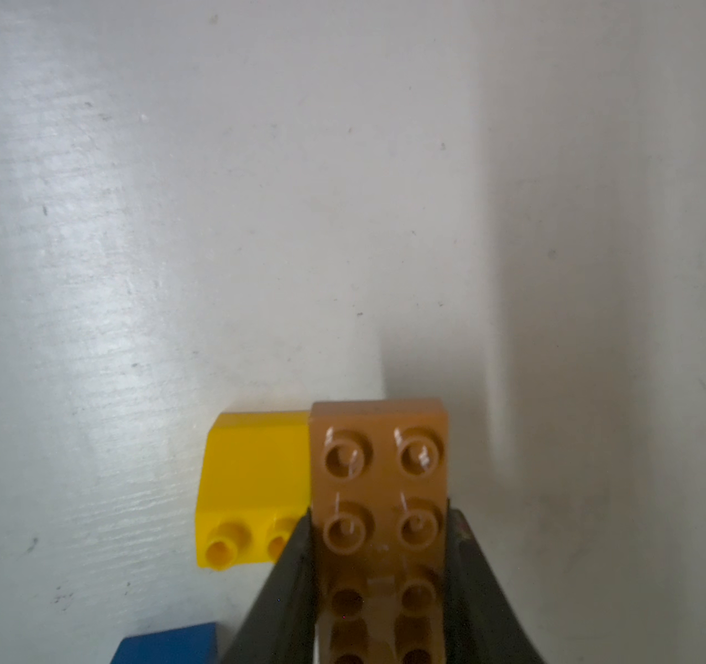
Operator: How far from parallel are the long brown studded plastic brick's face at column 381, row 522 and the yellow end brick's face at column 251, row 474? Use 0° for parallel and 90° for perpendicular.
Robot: 52°
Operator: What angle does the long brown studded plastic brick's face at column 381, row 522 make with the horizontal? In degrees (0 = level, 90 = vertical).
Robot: 14°
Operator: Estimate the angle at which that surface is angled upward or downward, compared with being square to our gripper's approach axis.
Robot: upward by 22°
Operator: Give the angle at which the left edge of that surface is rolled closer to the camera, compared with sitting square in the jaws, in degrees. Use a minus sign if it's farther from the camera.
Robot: -1
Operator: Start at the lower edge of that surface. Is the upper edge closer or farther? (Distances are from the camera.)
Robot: closer
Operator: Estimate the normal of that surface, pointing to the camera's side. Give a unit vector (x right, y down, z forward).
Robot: (-0.07, 0.09, -0.99)
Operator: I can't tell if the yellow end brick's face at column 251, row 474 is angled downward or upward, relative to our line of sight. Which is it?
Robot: upward
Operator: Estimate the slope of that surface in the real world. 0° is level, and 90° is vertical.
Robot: 56°
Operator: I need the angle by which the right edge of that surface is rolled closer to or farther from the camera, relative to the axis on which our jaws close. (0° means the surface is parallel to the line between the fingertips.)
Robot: farther from the camera by 7°
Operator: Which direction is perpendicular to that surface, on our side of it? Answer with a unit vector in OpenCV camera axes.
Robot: (0.09, -0.71, -0.70)
